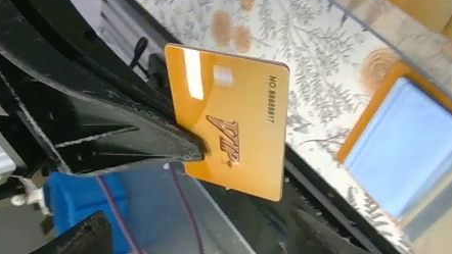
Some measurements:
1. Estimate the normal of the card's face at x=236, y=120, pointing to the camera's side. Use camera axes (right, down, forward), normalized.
x=-0.37, y=0.65, z=-0.66
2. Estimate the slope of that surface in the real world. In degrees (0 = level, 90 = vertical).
39°
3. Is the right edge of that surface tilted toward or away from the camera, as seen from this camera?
Toward the camera
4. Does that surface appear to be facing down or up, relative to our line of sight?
Down
